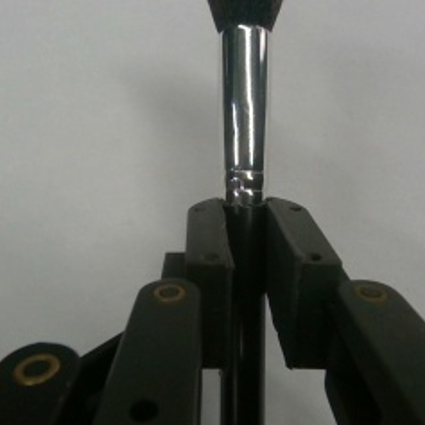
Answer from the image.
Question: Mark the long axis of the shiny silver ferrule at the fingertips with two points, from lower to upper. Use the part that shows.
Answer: <244, 205> and <246, 25>

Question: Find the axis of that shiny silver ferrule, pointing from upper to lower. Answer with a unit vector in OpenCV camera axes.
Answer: (-0.01, 1.00, 0.06)

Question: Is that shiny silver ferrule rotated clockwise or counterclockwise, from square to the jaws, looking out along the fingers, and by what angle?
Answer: 0°

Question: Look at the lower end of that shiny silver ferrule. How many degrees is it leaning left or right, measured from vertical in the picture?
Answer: 1° left

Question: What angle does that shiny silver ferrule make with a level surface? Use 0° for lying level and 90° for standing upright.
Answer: 20°

